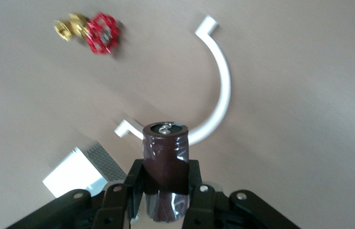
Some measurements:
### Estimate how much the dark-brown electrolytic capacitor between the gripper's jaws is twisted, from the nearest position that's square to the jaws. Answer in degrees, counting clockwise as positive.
2

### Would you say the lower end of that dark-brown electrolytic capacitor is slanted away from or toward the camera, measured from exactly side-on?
away

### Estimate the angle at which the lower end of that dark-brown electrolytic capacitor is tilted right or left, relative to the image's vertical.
left by 1 deg

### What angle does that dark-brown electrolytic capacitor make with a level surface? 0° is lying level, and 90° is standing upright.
5 deg

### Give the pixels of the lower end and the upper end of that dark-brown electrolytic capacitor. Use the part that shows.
(x=165, y=222) and (x=166, y=122)

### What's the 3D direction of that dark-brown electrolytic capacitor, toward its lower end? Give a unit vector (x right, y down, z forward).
(-0.02, 0.98, 0.20)

